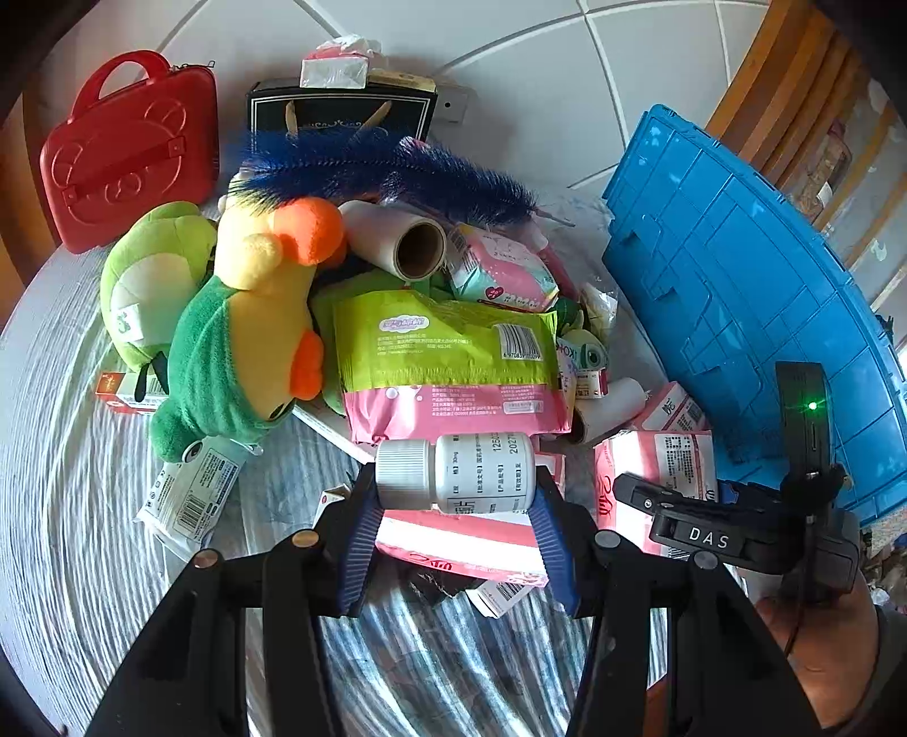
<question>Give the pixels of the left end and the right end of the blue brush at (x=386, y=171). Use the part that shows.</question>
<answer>(x=235, y=158) and (x=534, y=210)</answer>
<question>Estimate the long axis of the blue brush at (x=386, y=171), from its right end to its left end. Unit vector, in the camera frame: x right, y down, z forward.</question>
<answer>x=-0.62, y=0.24, z=-0.75</answer>
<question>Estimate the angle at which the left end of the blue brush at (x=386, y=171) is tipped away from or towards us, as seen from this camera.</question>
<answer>48° towards us</answer>
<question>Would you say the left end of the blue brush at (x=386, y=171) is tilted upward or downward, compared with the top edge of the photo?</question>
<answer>Upward</answer>
